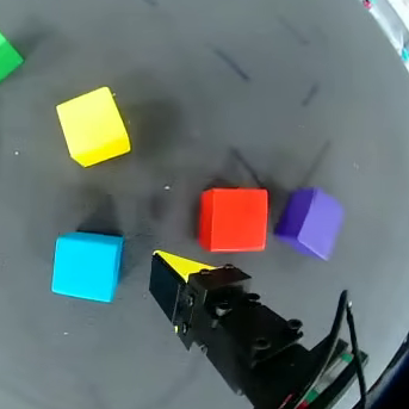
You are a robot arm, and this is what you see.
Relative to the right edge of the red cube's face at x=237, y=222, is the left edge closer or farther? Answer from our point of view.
closer
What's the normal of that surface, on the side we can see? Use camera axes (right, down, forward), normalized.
x=0.21, y=-0.03, z=-0.98
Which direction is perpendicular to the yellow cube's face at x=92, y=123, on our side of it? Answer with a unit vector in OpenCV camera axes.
x=0.24, y=0.00, z=-0.97
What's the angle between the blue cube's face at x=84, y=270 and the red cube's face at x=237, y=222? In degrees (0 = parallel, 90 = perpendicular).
3 degrees
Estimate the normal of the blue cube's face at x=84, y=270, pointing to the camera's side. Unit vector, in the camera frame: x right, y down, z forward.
x=0.25, y=-0.04, z=-0.97
